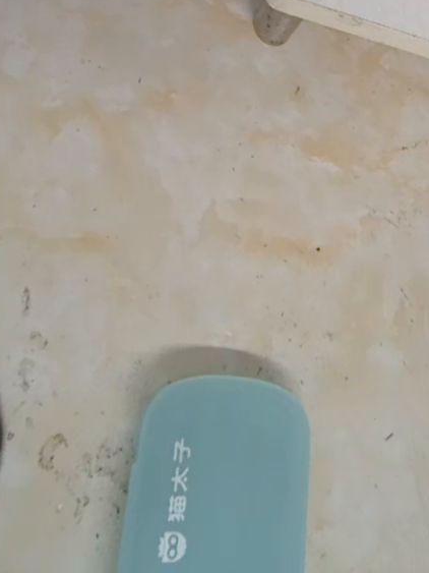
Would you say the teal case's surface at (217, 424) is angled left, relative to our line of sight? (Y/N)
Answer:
N
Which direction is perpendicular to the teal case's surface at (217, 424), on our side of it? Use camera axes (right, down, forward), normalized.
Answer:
x=0.15, y=-0.08, z=-0.99
